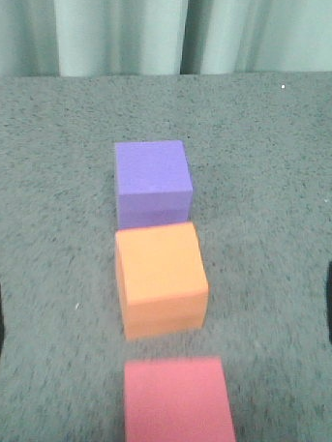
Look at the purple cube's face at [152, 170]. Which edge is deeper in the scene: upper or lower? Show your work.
Normal (right, down, forward): (0.07, -0.60, -0.80)
Result: Upper
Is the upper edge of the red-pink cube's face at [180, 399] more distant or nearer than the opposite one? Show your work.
Normal (right, down, forward): (0.07, -0.59, -0.80)
Result: More distant
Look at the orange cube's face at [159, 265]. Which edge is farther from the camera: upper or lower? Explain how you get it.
Normal (right, down, forward): (0.06, -0.59, -0.80)
Result: Upper
